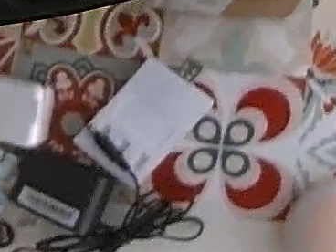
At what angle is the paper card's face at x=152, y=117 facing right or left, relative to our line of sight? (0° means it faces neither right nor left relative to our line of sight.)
8° left
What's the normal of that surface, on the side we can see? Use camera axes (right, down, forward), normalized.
(-0.11, 0.12, -0.99)
